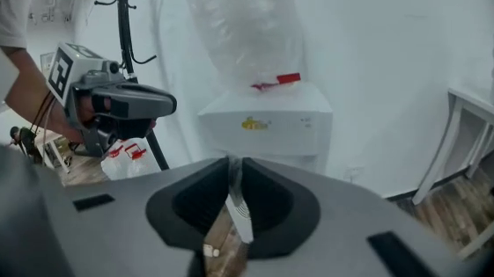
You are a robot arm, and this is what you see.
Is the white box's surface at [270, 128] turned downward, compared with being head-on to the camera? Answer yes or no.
yes
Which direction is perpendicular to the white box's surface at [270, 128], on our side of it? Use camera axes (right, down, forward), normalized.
(-0.27, 0.57, -0.78)
